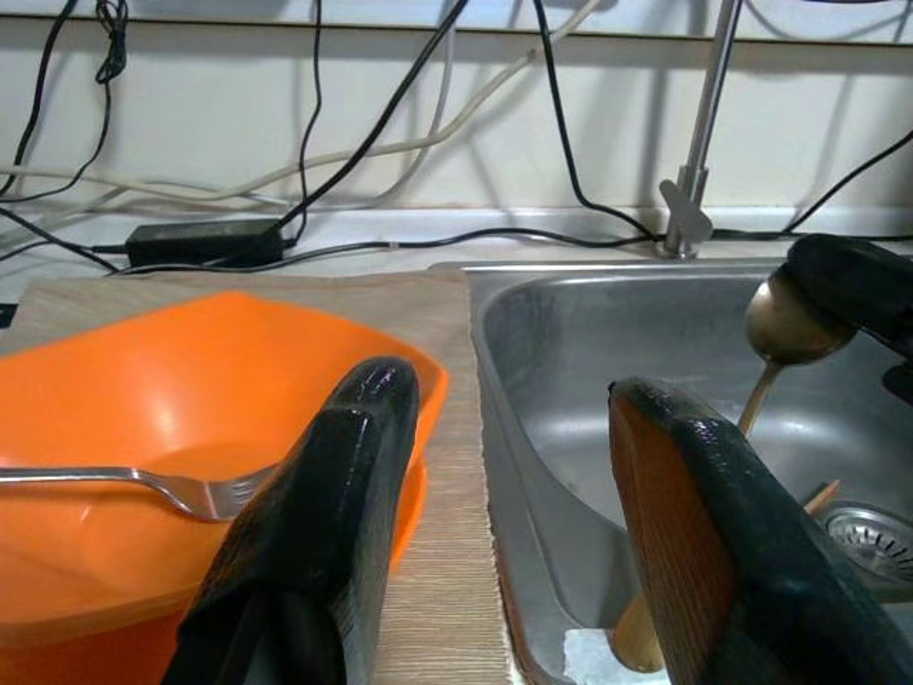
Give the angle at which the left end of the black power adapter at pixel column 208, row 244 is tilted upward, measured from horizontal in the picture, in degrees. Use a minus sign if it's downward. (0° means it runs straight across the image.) 1
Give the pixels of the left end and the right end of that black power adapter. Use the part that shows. column 125, row 243 and column 283, row 245
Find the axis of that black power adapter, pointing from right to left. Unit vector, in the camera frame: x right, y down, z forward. (-0.98, 0.02, -0.19)
